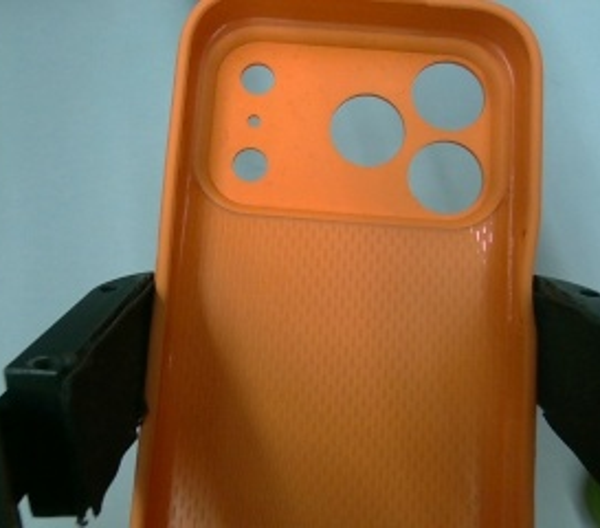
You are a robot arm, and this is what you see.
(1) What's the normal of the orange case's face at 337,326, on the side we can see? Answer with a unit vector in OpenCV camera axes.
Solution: (0.00, -0.14, -0.99)
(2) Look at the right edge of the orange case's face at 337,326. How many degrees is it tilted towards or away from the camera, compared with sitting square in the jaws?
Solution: Towards by 1 degree.
